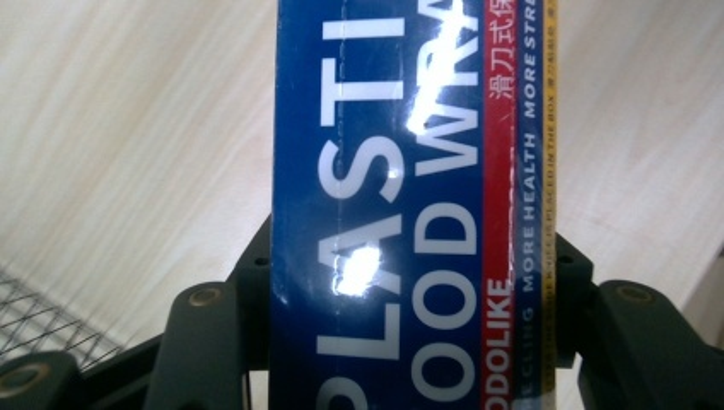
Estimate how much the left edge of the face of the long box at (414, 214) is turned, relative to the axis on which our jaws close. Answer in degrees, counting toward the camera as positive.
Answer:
-7
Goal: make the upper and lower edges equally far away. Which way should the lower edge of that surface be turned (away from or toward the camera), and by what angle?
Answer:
Turn it away from the camera by 1°
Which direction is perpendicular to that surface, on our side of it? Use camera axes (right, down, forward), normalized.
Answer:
x=-0.13, y=-0.04, z=-0.99
